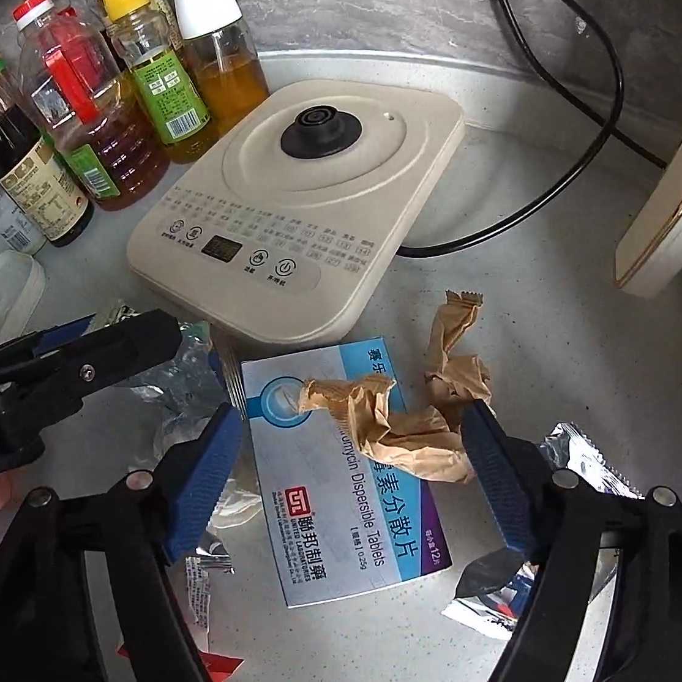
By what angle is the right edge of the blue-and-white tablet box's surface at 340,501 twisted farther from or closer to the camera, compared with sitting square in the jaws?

2 degrees farther

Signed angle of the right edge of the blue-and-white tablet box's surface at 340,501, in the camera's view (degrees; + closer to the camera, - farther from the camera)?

-1

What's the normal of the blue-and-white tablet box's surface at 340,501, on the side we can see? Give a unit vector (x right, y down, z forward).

[0.02, -0.46, -0.89]

